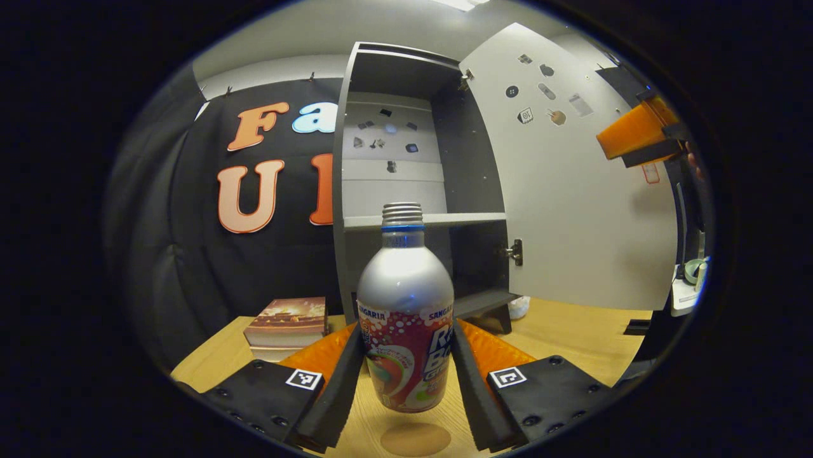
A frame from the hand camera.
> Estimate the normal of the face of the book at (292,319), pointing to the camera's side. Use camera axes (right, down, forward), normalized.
(-0.08, -1.00, 0.01)
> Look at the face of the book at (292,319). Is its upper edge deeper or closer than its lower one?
Deeper
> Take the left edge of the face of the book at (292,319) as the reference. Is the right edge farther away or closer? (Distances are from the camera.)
Closer
